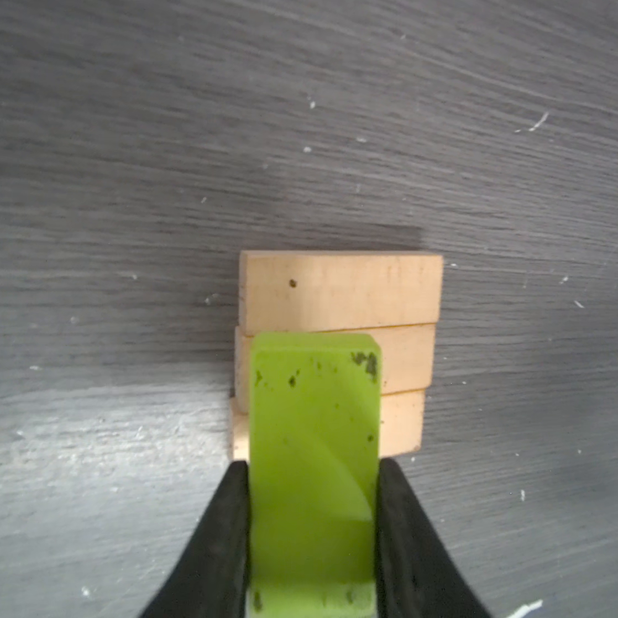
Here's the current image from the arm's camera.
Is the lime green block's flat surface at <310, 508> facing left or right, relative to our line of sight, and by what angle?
6° right

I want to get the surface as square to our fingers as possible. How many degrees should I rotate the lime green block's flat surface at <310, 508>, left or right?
turn it 5° left

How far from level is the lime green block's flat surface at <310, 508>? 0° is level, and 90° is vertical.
20°

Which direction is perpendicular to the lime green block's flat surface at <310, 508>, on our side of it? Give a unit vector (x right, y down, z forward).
(0.09, 0.01, -1.00)

